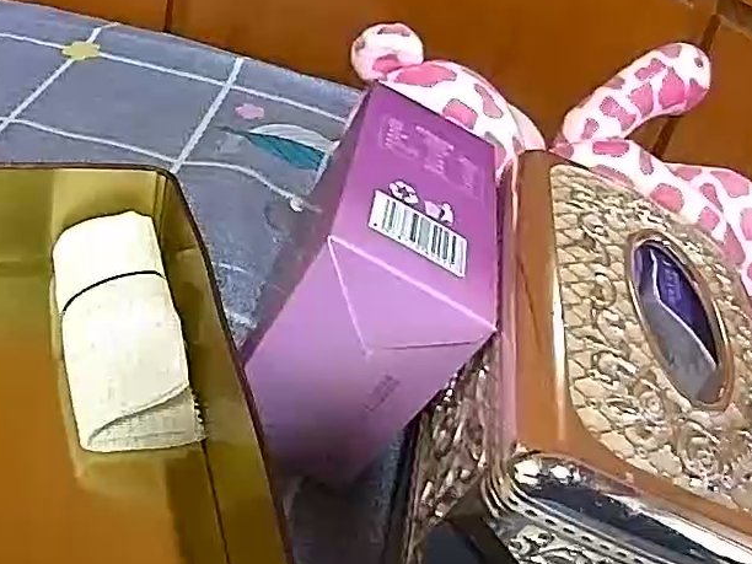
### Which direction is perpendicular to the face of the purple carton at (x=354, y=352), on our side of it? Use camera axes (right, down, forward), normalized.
(-0.11, 0.58, -0.81)

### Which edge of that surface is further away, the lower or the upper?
lower

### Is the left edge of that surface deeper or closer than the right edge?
deeper

